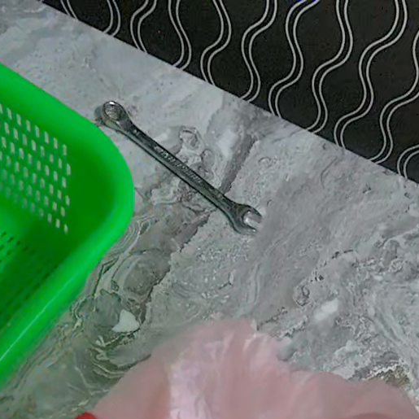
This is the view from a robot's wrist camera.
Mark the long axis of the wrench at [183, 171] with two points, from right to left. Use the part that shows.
[257, 230] and [100, 106]

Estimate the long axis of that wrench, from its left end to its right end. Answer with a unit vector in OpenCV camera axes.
x=0.77, y=0.52, z=-0.36

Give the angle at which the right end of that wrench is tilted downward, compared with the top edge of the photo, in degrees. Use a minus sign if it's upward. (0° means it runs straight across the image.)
38

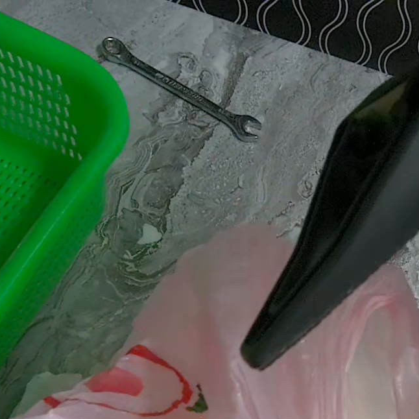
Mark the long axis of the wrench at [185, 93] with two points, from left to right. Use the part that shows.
[99, 43] and [258, 136]

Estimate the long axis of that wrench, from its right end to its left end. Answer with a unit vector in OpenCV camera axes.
x=-0.83, y=-0.42, z=0.38

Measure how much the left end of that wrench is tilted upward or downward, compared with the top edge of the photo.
30° up.

